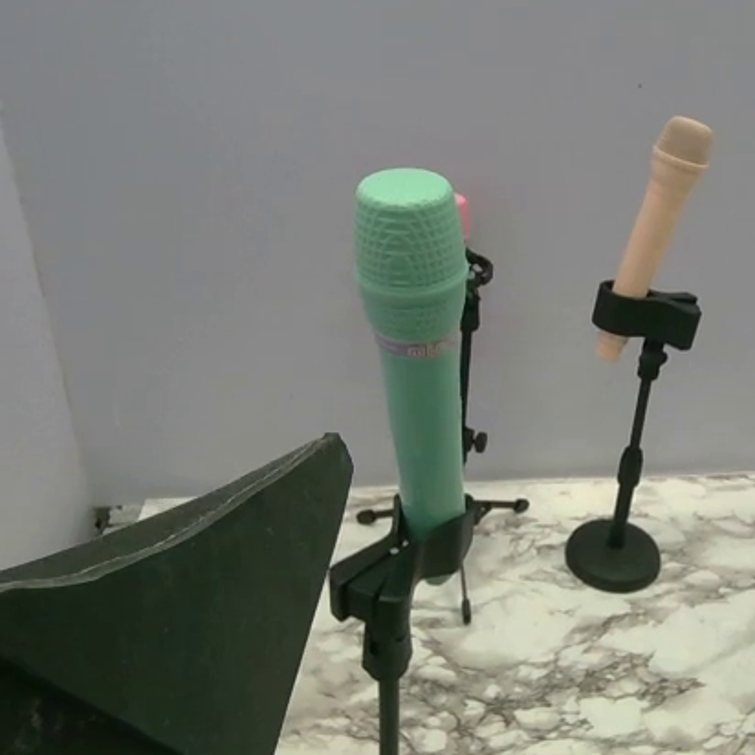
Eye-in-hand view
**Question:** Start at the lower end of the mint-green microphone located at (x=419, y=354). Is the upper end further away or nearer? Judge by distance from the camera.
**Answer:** nearer

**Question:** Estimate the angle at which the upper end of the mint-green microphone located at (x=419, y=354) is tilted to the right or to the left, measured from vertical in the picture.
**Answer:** left by 5°

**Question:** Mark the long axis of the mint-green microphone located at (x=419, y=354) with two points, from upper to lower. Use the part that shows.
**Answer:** (x=403, y=169) and (x=434, y=535)

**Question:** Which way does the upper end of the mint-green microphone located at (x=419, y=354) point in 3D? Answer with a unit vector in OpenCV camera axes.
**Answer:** (-0.10, -0.75, -0.66)

